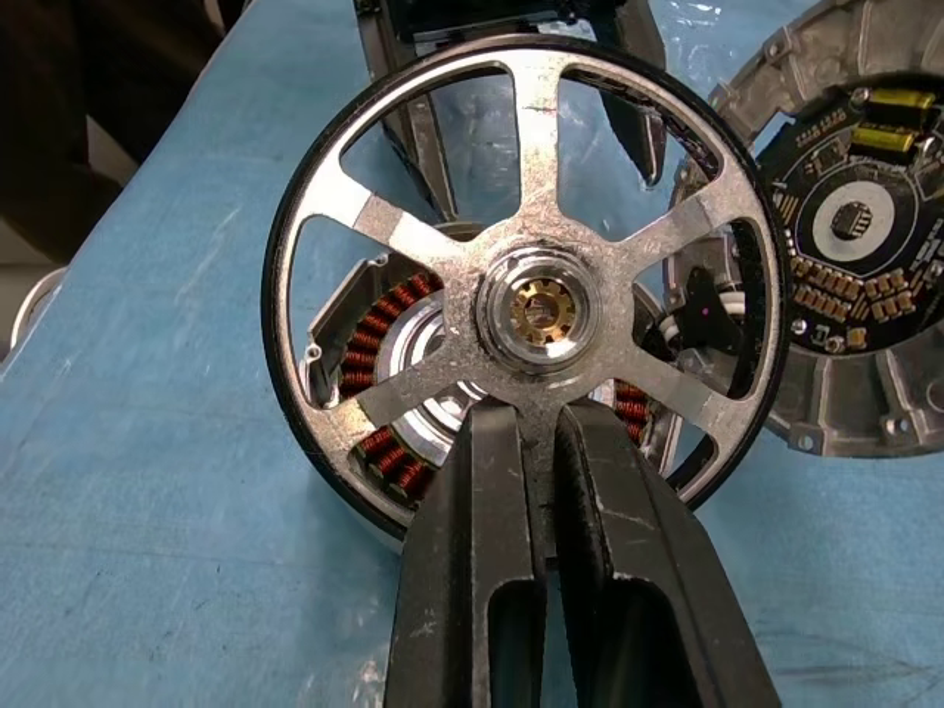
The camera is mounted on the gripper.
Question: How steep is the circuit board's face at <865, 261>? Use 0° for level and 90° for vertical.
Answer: 62°

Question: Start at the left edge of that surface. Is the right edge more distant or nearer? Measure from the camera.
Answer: Nearer

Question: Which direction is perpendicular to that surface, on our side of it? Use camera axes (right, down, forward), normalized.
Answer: (-0.72, 0.04, -0.69)

